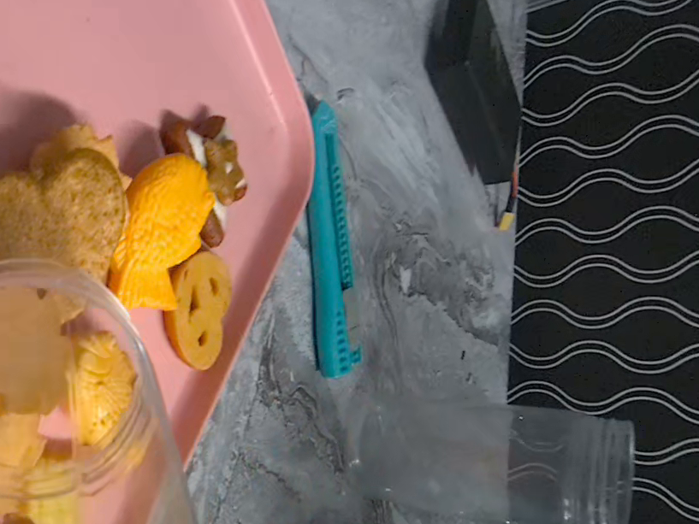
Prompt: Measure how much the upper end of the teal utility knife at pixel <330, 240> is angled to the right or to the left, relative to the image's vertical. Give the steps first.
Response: Ends: upper <324, 94>; lower <336, 378>
Result: 2° left

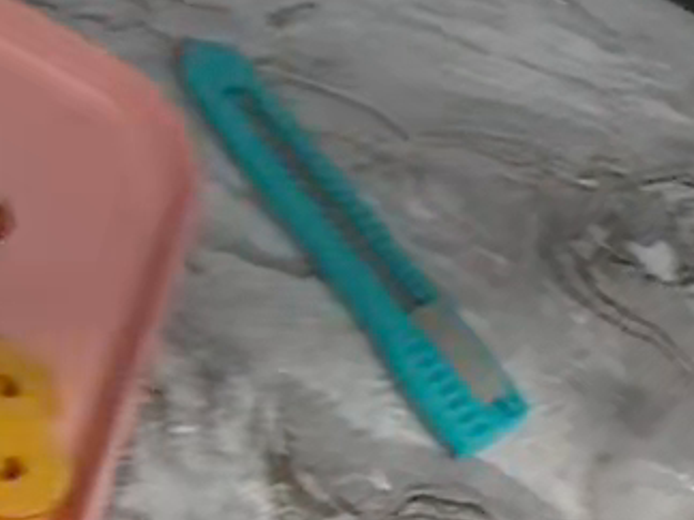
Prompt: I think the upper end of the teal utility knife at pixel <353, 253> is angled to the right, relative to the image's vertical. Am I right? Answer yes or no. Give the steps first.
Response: Ends: upper <187, 42>; lower <499, 439>
Result: no

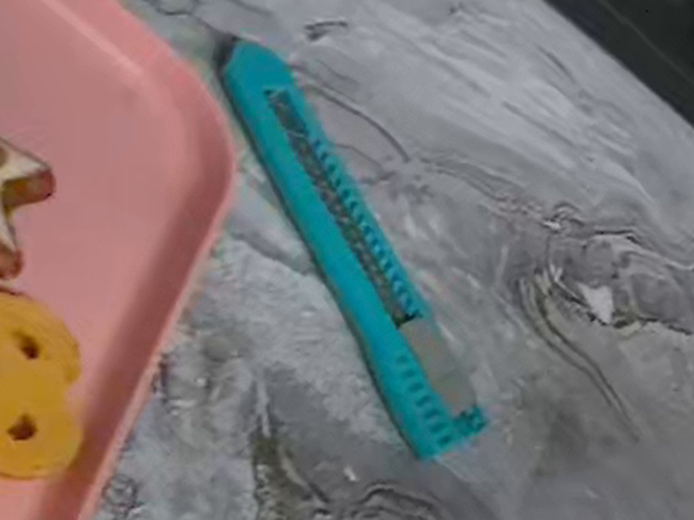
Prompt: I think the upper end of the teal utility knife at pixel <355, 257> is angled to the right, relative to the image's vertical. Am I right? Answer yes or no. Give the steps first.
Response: Ends: upper <236, 41>; lower <458, 445>
Result: no

